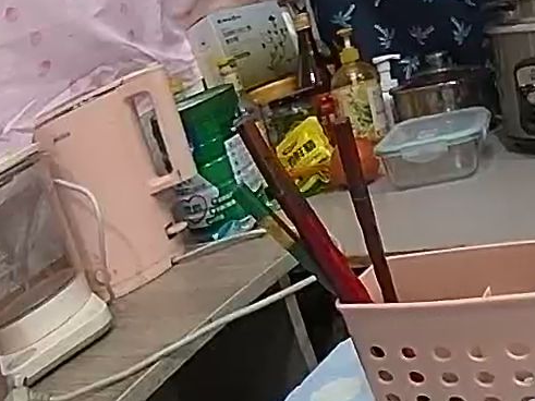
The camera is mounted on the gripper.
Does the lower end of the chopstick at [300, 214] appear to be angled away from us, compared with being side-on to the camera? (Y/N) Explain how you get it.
Ends: lower [361, 309]; upper [242, 119]
Axis, upper to lower (right, down, forward): (0.55, 0.82, 0.16)
Result: Y

